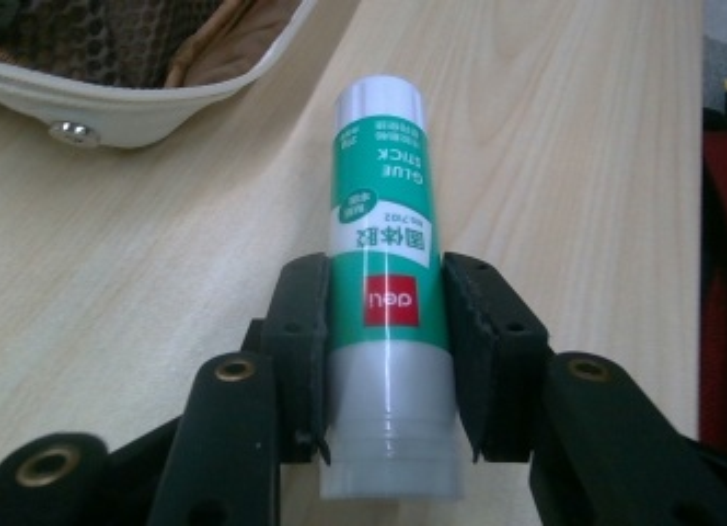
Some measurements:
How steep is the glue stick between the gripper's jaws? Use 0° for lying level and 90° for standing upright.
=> 1 degree
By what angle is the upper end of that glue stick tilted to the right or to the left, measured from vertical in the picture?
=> to the left by 2 degrees
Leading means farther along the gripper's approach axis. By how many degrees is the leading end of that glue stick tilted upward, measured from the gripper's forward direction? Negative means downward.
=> 47
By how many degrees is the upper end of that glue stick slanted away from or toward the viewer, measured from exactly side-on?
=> away from the viewer by 27 degrees
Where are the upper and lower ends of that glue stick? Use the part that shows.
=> <379, 76> and <393, 497>
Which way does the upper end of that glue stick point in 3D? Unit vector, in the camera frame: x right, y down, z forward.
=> (-0.01, -0.91, 0.42)
